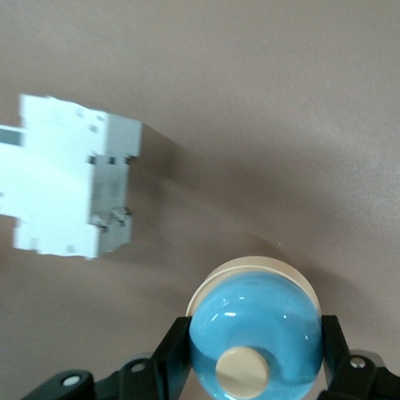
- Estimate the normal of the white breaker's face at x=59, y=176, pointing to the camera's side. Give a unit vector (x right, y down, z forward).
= [-0.27, 0.12, -0.96]
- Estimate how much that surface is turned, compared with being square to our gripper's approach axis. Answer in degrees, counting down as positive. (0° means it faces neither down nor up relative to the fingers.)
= 1
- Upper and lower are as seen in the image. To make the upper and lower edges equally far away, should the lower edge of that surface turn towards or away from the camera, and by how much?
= Turn it towards the camera by 4°
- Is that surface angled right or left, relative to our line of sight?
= Left
